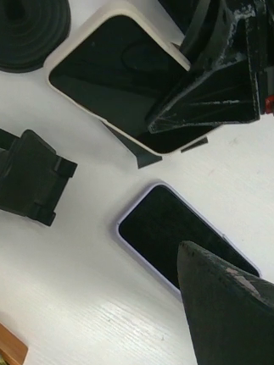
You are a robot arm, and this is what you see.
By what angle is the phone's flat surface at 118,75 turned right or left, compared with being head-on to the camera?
12 deg right.
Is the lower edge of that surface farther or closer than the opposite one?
Farther.
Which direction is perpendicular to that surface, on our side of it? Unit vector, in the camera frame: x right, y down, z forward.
[0.18, 0.83, -0.53]
